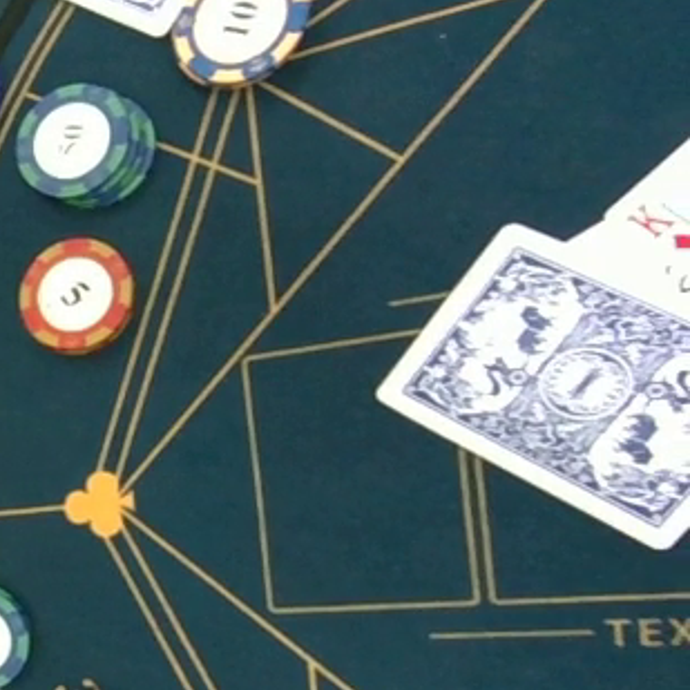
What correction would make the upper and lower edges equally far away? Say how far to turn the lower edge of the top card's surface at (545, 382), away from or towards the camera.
turn it away from the camera by 5 degrees
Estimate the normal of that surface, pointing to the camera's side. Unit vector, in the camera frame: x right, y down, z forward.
[0.01, -0.12, -0.99]
